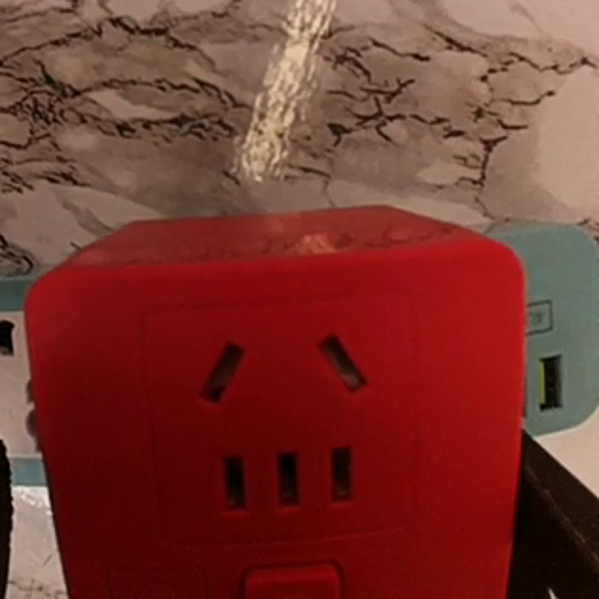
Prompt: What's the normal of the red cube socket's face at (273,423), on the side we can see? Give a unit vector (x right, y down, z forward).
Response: x=0.11, y=0.20, z=-0.97

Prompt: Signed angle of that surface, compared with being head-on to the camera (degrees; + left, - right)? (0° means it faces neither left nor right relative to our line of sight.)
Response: -4

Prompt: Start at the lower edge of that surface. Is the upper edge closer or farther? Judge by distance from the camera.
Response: closer

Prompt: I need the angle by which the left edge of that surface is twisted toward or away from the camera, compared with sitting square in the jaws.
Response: 0°

